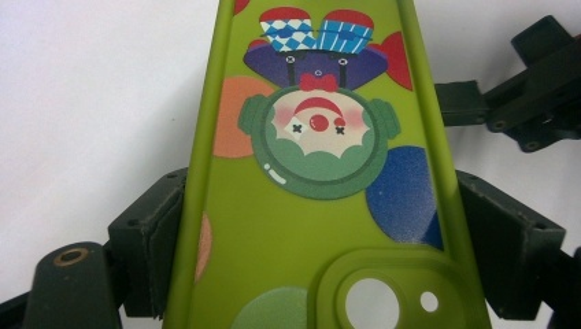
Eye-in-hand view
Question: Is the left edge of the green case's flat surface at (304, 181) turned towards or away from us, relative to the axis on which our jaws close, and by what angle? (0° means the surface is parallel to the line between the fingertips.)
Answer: 2° towards us.

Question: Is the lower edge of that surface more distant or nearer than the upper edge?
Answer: Nearer.

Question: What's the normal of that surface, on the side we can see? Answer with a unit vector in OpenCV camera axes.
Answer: x=0.03, y=-0.36, z=-0.93

